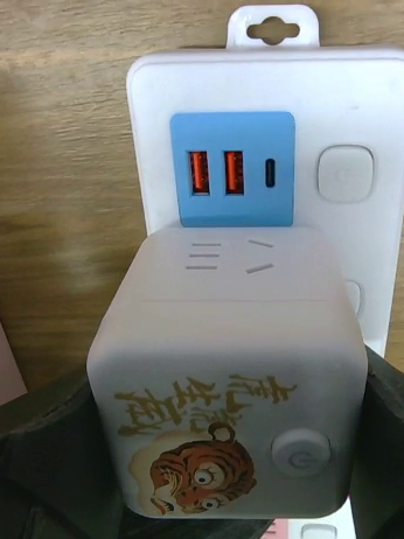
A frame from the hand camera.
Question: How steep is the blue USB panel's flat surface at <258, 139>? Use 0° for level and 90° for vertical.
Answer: 3°

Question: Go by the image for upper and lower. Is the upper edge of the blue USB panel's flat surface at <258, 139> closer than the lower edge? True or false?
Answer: true

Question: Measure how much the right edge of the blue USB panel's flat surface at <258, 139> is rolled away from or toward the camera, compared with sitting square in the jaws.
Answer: 2° toward

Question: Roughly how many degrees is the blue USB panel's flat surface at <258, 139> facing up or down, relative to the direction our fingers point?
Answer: 22° up

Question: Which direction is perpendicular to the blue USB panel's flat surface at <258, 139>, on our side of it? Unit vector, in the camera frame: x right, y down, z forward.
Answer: [-0.14, 0.44, -0.89]

